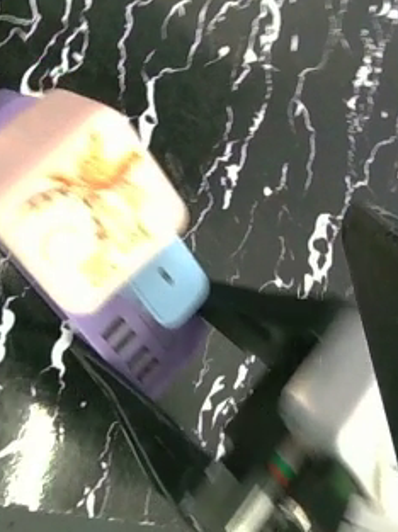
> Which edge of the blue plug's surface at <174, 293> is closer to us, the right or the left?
Left
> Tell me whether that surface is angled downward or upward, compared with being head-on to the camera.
Down
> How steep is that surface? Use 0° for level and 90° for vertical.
13°
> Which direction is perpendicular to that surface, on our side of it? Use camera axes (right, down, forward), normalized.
(0.49, 0.34, -0.80)
